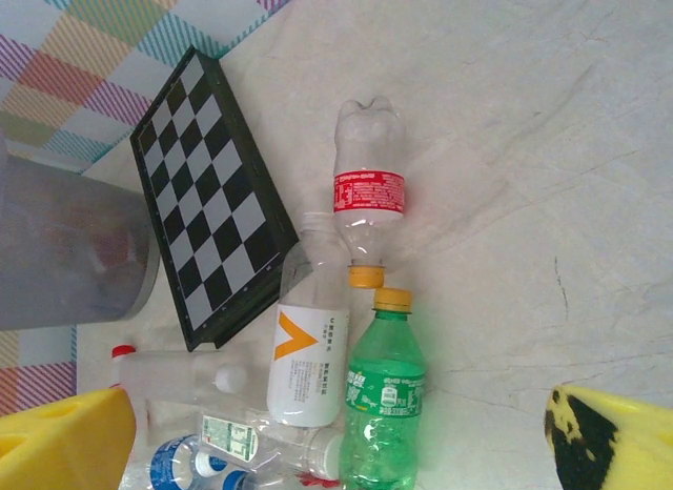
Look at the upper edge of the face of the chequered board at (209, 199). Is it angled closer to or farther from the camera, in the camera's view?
farther from the camera
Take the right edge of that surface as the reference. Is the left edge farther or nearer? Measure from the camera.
farther
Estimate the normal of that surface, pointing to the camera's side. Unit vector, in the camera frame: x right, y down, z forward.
(-0.60, -0.12, -0.79)
